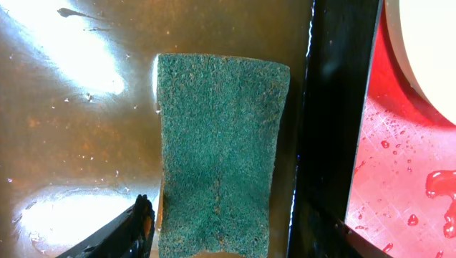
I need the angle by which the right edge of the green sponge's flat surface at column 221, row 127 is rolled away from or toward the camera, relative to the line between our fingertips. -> 9 deg away
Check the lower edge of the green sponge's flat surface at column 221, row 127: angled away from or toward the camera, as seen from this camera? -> away
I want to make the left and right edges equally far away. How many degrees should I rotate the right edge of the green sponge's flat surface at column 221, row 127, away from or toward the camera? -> turn it 8 deg toward the camera
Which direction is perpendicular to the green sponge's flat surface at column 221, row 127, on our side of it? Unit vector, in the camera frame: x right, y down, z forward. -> x=0.16, y=0.27, z=-0.95
